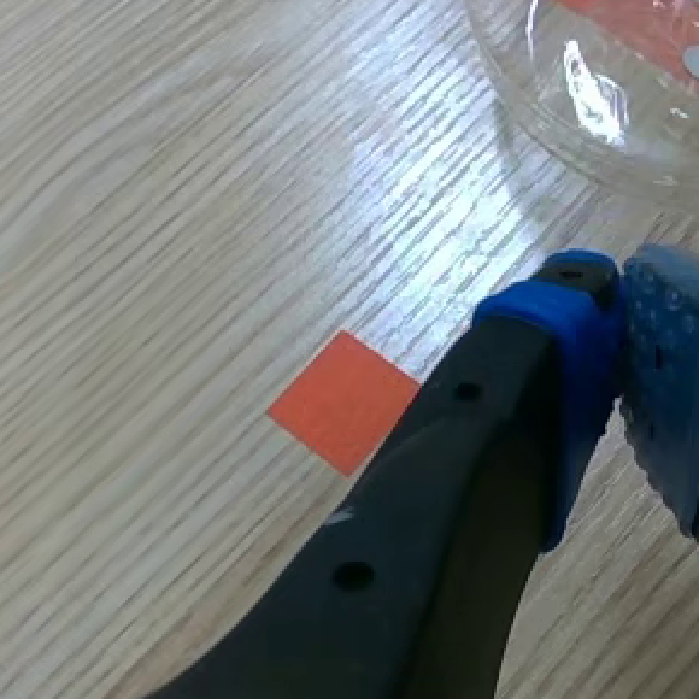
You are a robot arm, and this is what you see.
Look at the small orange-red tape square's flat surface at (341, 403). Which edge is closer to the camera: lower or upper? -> Lower
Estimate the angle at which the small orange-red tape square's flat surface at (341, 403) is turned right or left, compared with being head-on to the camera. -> Left by 16°
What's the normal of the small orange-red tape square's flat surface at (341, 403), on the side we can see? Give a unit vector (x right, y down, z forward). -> x=-0.25, y=-0.36, z=-0.90
